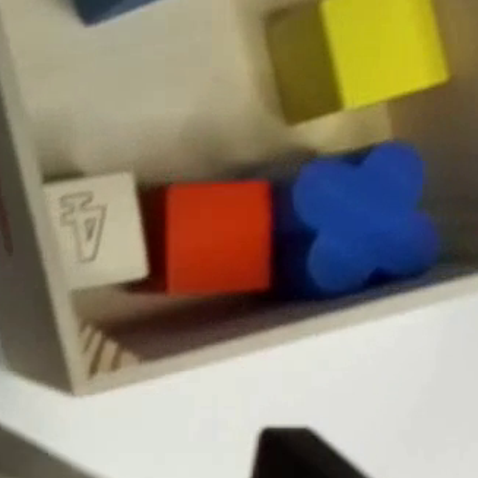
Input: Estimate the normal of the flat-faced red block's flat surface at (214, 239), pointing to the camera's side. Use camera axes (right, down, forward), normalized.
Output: [0.42, -0.02, -0.91]
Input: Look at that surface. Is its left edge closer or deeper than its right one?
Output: Closer
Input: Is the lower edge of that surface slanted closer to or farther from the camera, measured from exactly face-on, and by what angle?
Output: 2° closer to the camera
